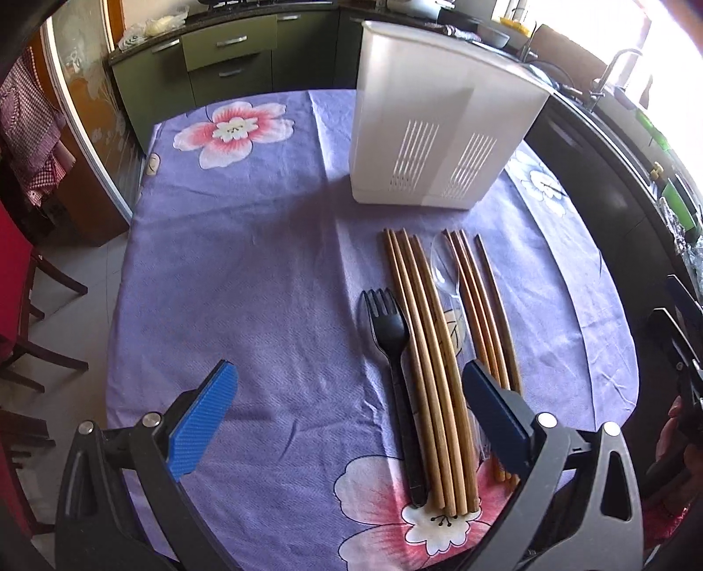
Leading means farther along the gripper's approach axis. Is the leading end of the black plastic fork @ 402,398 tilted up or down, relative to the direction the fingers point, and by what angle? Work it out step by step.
Ends: upper 380,287; lower 418,508
Axis, lower to upper (right, down, forward): x=-0.16, y=-0.92, z=0.36
Fingers: x=-0.02, y=-0.25, z=0.97
Result: 54 degrees up.

